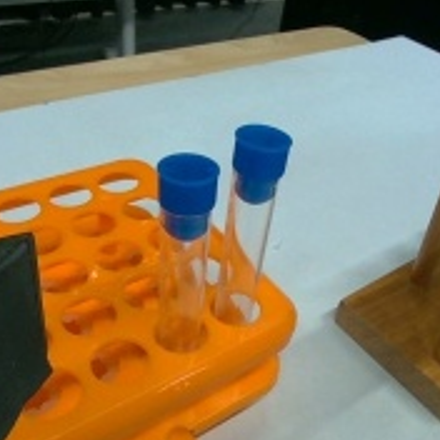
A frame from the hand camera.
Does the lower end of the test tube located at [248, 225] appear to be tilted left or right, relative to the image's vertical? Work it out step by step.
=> Ends: lower [230, 323]; upper [266, 125]
Result: left
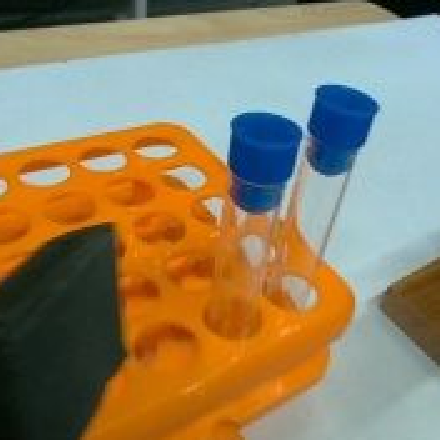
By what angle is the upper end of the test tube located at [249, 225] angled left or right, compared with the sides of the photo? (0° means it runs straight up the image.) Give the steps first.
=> Ends: upper [273, 114]; lower [225, 336]
Result: 12° right
